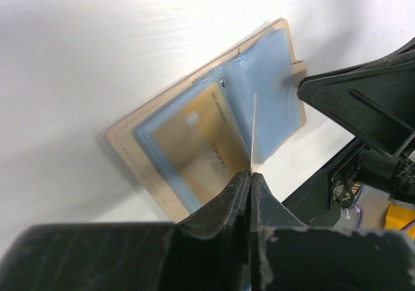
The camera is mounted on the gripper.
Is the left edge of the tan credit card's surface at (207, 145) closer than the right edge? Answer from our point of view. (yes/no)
yes
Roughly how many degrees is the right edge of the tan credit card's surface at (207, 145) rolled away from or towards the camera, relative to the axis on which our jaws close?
48 deg away from the camera
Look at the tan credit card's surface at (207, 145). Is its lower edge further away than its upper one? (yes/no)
yes
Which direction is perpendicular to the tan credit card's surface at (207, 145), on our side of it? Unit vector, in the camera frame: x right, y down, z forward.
(0.59, 0.27, -0.76)
